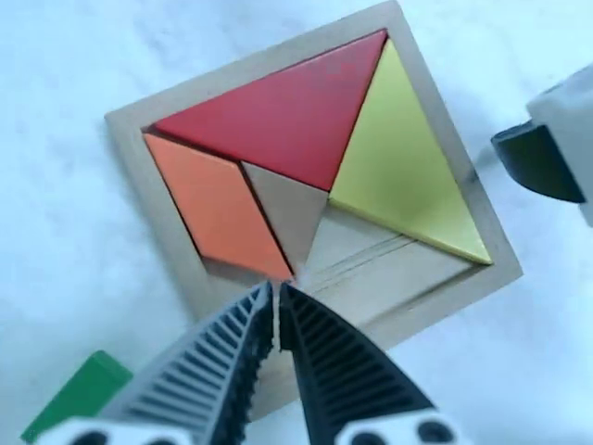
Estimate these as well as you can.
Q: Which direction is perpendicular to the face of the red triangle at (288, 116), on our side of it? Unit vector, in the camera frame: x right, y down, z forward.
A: (0.10, -0.10, -0.99)
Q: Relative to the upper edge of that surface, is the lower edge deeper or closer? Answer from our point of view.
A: Closer.
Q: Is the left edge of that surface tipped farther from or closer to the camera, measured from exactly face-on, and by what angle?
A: Closer to the camera by 5°.
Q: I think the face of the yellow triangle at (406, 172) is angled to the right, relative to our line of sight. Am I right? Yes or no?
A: Yes.
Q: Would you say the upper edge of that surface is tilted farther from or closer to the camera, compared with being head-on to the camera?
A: Farther from the camera.
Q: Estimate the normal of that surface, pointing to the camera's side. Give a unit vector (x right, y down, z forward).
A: (0.14, -0.08, -0.99)
